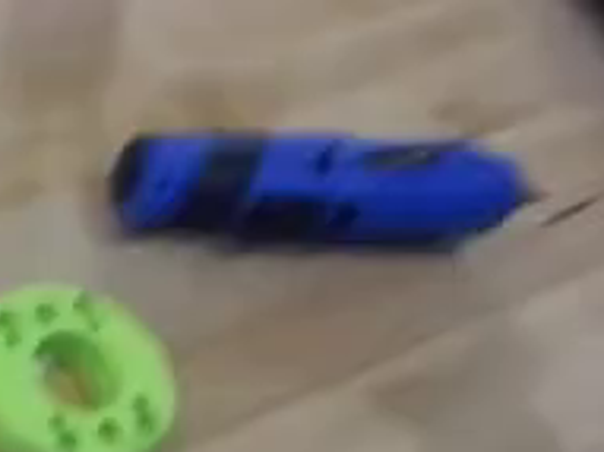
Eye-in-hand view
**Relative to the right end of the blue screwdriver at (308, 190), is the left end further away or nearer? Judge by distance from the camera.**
nearer

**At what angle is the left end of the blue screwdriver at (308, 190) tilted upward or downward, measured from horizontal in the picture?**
4° upward

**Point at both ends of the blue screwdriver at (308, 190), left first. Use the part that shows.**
(111, 178) and (531, 204)

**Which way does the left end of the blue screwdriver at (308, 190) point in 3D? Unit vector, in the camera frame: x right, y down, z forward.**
[-0.80, -0.10, -0.60]

